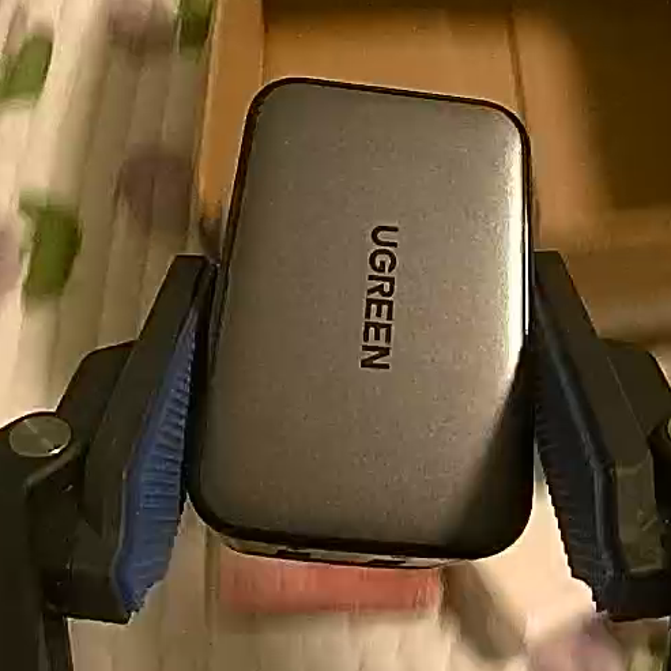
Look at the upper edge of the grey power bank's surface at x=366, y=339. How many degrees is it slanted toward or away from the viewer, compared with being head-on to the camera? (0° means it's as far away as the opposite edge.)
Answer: Away by 17°
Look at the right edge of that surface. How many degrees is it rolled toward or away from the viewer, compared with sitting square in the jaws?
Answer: Away by 4°
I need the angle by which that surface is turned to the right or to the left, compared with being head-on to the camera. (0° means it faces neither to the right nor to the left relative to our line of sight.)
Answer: Right by 5°
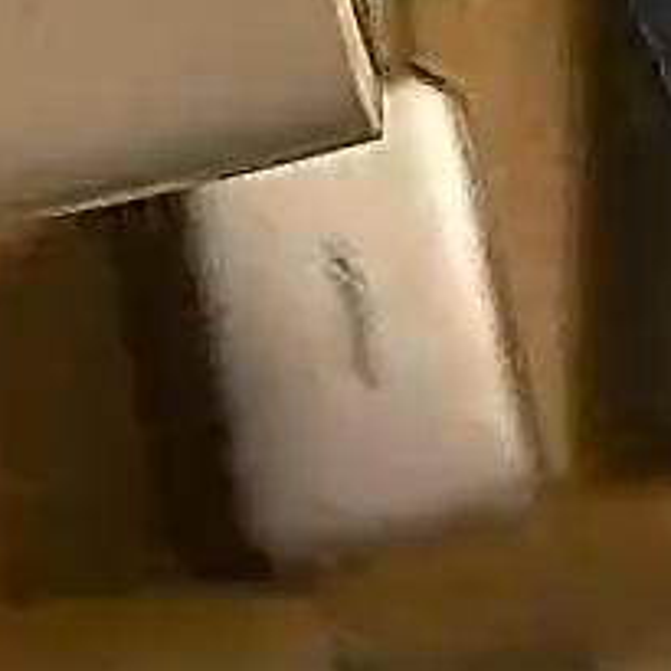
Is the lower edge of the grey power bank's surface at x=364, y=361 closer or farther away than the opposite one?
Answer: Closer
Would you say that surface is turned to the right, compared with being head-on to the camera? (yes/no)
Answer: Yes
